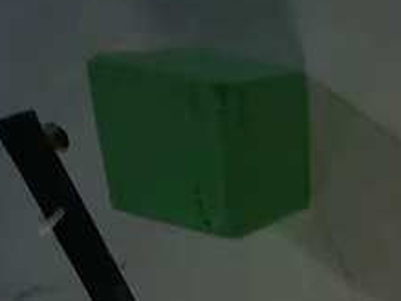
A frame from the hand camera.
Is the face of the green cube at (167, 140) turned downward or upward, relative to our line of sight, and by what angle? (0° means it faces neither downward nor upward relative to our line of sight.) 13° down
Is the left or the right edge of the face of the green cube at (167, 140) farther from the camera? left
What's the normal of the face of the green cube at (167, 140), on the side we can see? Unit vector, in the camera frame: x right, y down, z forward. [-0.62, 0.18, -0.77]
